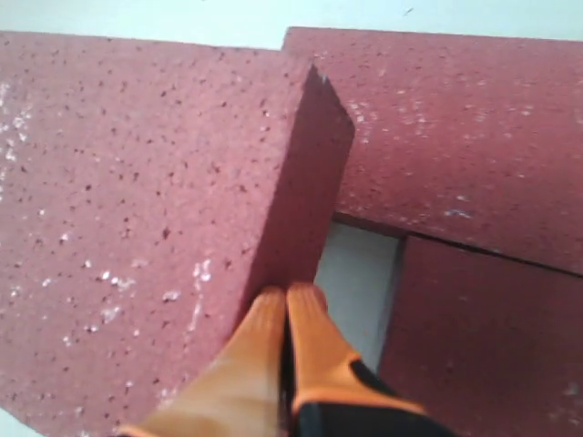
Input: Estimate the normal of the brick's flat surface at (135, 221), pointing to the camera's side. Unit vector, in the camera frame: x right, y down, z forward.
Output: (-0.34, -0.13, -0.93)
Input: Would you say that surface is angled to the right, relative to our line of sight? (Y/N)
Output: N
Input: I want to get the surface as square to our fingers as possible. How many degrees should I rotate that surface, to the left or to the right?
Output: turn it 24 degrees right
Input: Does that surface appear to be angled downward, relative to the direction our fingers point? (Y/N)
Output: N
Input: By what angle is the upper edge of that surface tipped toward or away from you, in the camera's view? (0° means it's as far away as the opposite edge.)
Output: 10 degrees away
